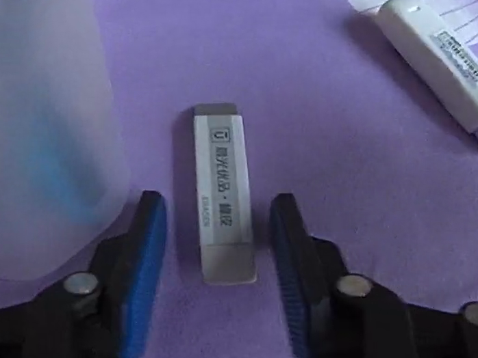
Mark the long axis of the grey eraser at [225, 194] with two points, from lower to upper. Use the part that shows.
[229, 285] and [221, 102]

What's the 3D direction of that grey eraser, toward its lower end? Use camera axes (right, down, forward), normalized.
(0.05, 0.92, -0.40)

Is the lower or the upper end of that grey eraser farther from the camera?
upper

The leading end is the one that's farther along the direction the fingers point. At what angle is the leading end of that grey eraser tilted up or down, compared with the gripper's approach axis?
40° up

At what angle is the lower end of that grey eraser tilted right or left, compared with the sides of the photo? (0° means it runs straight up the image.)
2° right

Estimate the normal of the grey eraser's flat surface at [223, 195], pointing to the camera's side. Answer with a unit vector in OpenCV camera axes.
(0.10, -0.40, -0.91)

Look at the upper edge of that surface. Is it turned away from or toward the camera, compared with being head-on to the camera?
away

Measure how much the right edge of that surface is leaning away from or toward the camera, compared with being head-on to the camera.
4° away

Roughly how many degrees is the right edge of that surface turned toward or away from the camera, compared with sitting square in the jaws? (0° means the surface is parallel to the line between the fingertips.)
3° away

